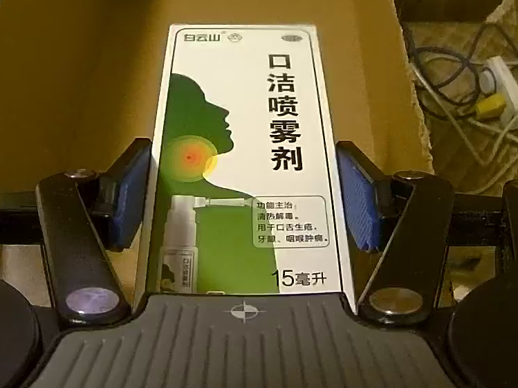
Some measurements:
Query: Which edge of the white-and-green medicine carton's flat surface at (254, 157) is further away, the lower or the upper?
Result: Upper.
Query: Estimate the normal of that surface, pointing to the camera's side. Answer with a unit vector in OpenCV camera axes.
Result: (0.01, -0.38, -0.93)
